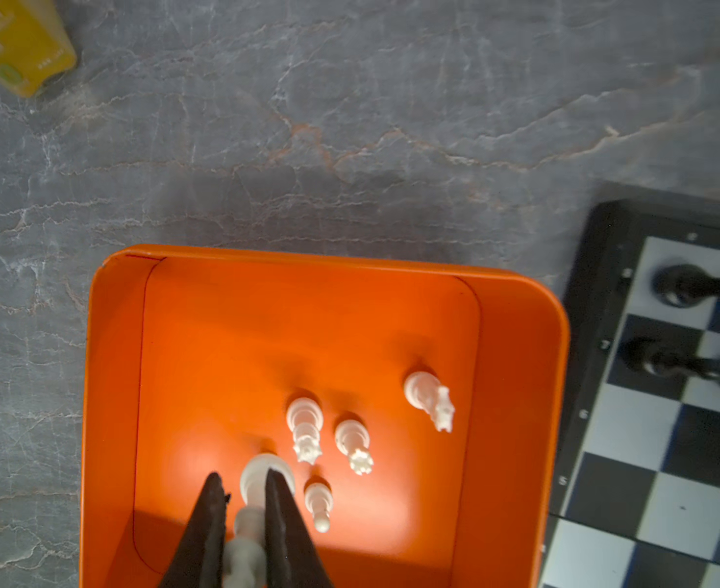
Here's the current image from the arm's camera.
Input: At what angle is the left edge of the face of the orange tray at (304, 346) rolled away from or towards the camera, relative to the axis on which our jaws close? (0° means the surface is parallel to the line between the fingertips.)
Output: 9 deg away
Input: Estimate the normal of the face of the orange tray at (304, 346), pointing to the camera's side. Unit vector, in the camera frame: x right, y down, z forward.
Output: [0.19, 0.04, -0.98]
